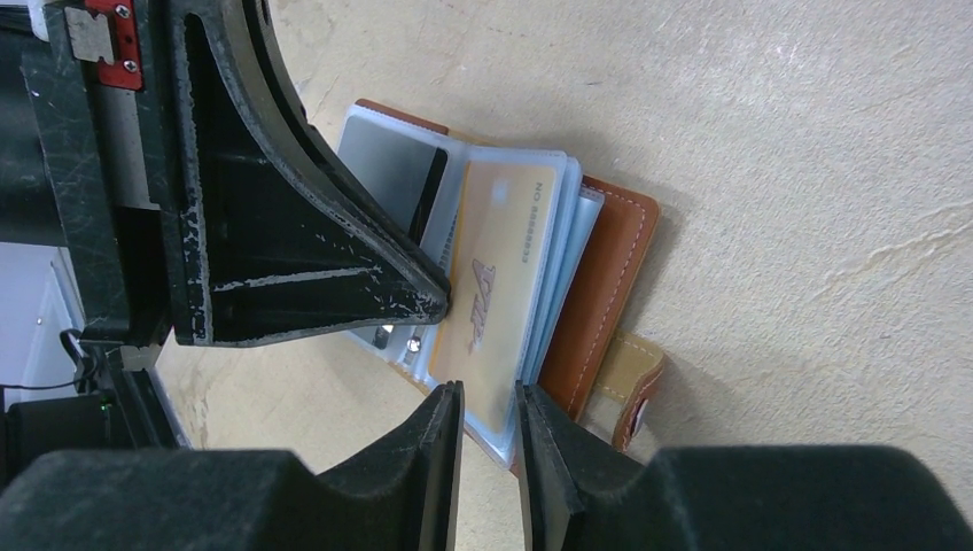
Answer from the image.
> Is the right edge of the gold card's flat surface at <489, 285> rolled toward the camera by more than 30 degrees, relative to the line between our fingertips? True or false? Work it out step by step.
Normal (right, down, forward): x=-0.80, y=-0.06, z=-0.60
Line between the fingertips: x=1.00, y=0.00, z=-0.01
Result: true
